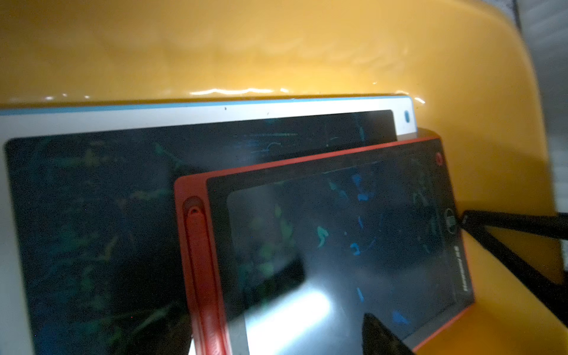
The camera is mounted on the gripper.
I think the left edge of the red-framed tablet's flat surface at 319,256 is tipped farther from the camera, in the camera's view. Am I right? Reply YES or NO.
NO
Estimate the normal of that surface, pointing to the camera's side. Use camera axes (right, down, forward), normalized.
x=0.40, y=-0.02, z=-0.91
